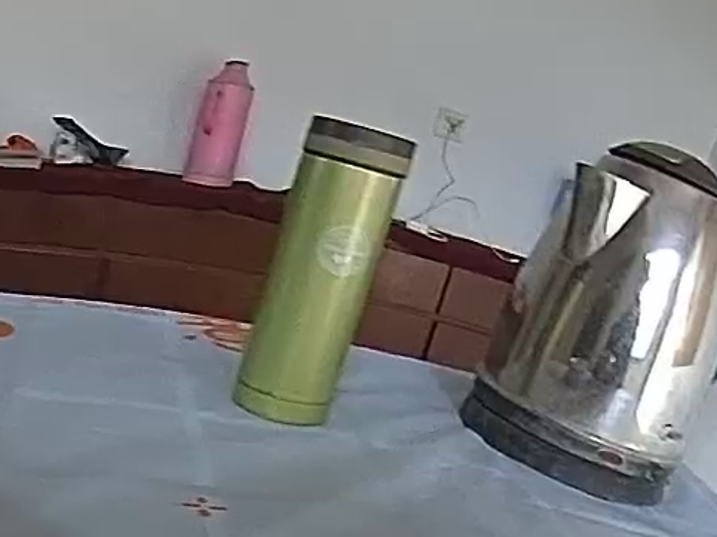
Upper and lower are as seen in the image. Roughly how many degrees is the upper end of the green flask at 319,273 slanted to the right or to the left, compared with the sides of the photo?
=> 17° to the right.
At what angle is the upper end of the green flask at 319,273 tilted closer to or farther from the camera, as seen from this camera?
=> 7° closer to the camera.
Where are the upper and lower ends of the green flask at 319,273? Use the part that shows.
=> 366,126 and 274,423
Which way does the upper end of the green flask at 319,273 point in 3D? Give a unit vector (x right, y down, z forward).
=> x=0.29, y=-0.95, z=-0.10
